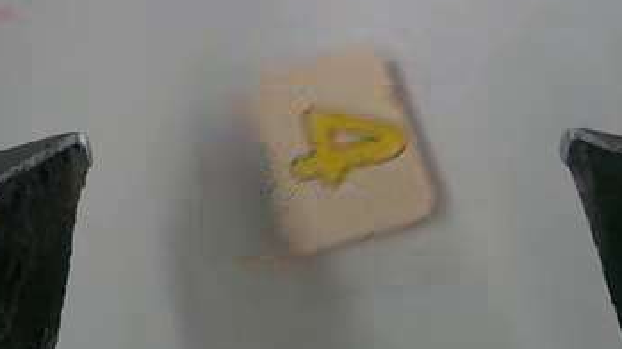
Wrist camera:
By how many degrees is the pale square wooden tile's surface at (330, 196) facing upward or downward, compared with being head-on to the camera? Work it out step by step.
Normal (right, down, forward): [0.01, -0.40, -0.92]
Result: 22 degrees up
